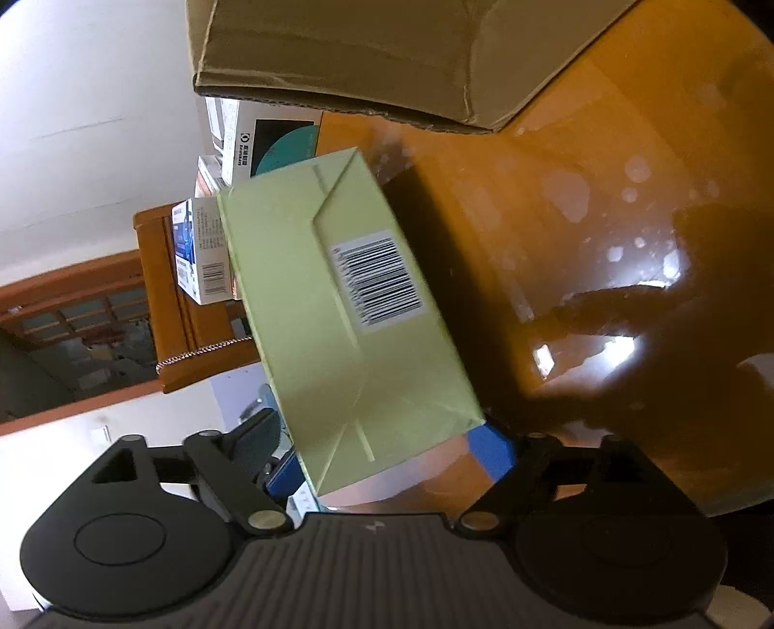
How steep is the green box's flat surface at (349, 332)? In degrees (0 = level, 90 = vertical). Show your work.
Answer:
Normal (right, down, forward): (0.11, -0.23, -0.97)
Up: (-0.78, 0.21, -0.58)
Result: 65°
